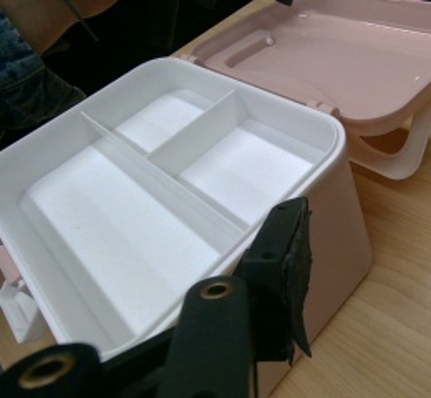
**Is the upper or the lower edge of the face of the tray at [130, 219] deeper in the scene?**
upper

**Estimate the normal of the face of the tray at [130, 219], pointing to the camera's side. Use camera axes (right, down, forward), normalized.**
x=-0.46, y=-0.60, z=-0.66

